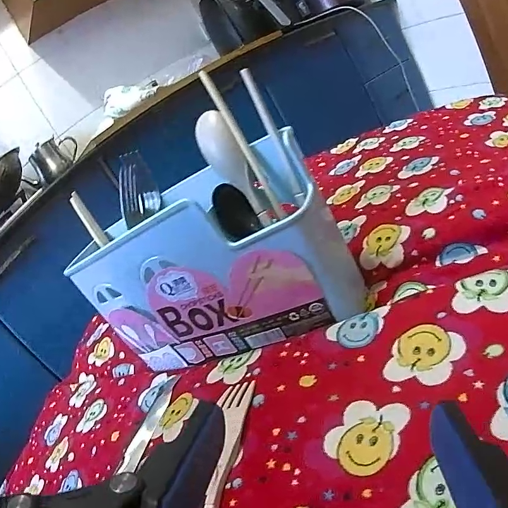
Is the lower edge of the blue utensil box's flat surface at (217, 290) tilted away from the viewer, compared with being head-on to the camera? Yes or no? yes
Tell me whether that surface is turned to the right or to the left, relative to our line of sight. left
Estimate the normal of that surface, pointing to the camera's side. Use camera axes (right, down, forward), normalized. (-0.21, 0.54, -0.82)
